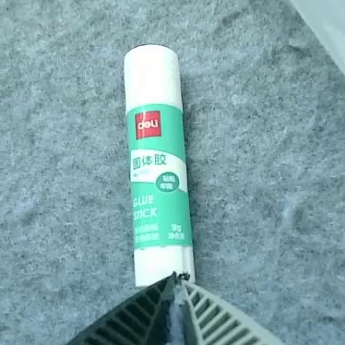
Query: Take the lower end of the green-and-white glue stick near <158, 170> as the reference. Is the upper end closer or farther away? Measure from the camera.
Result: Farther away
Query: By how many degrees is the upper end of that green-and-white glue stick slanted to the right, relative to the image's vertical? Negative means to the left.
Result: -4
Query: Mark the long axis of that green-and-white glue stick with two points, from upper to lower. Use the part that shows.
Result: <149, 45> and <166, 284>
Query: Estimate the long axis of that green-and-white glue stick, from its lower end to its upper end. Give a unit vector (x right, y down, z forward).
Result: x=-0.07, y=-0.95, z=0.29
